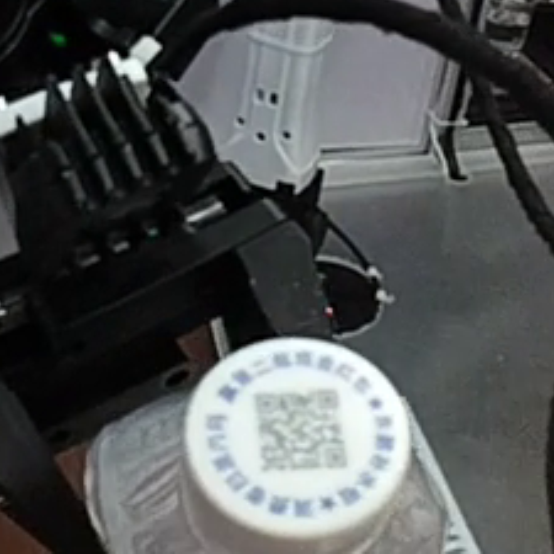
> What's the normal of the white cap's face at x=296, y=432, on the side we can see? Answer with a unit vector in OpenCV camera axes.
(0.10, -0.50, -0.86)
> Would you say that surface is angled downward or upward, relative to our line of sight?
up
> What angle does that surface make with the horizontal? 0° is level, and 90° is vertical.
17°
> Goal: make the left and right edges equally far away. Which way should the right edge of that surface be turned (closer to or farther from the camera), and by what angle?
turn it closer to the camera by 7°
